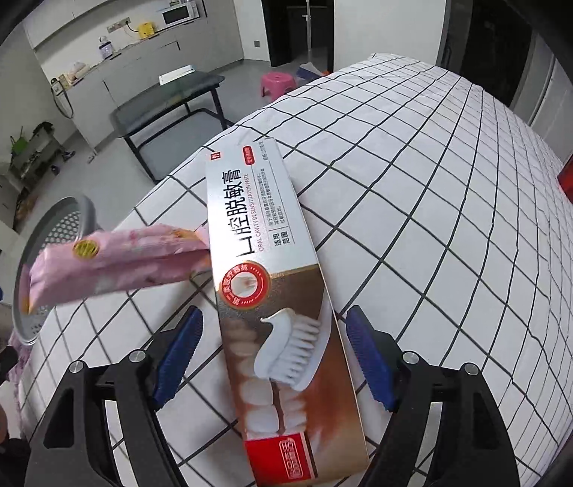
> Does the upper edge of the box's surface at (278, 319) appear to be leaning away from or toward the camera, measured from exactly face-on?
Away from the camera.
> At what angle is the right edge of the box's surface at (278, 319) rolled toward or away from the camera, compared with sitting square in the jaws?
Toward the camera by 2°.
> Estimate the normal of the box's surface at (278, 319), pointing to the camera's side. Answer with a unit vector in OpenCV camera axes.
[0.02, -0.46, -0.89]
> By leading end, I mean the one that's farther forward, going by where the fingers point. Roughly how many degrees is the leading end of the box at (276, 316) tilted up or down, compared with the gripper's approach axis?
Up by 50°.
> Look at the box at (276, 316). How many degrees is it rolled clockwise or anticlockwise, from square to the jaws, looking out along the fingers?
Anticlockwise by 15°.
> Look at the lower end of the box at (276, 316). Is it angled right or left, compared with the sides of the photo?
Right.
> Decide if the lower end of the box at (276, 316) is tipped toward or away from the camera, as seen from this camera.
Toward the camera.
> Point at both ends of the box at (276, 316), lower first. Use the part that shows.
(313, 484) and (242, 143)
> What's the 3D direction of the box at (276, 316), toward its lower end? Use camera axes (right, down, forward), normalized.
[0.22, 0.87, -0.45]
